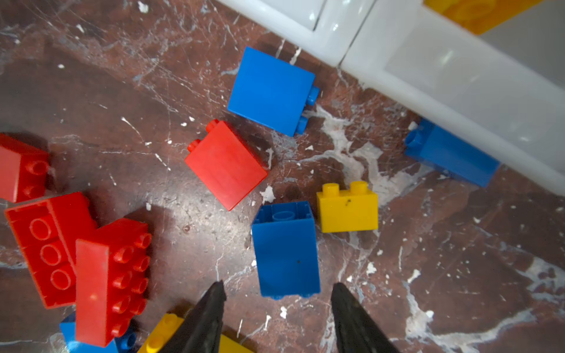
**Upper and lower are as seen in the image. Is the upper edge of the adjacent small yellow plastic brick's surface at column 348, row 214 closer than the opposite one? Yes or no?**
yes

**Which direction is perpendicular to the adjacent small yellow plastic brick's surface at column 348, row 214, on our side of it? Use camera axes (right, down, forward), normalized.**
x=-0.05, y=0.17, z=-0.98

